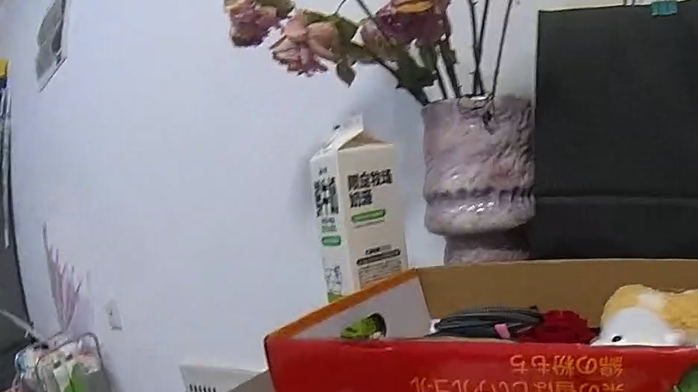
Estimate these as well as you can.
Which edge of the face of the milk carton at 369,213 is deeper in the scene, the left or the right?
right
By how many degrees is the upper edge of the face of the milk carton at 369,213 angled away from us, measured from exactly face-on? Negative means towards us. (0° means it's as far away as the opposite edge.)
2
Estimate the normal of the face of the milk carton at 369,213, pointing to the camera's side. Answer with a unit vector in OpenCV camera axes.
x=0.42, y=-0.06, z=-0.90
